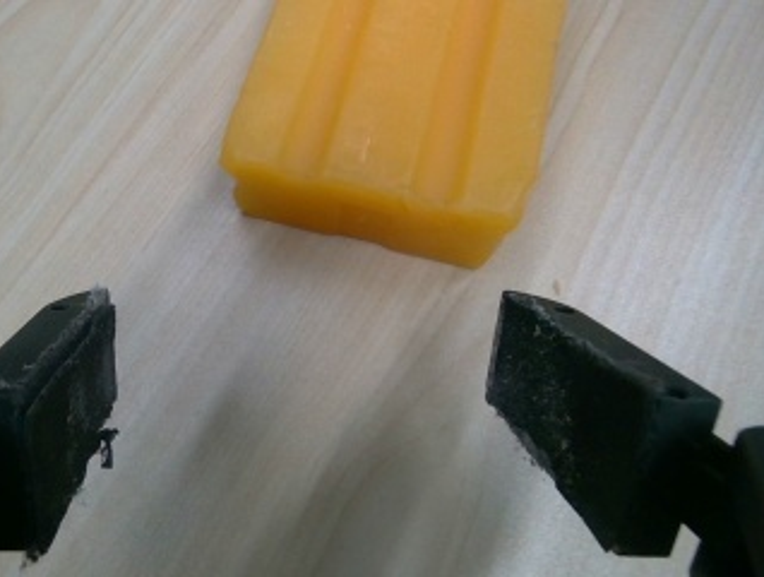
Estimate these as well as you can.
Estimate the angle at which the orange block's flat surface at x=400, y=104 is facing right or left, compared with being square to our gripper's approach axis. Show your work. Normal (right, down, forward): x=0.11, y=-0.29, z=-0.95
Fingers: x=-0.22, y=-0.30, z=0.93
Result: 8 deg left.
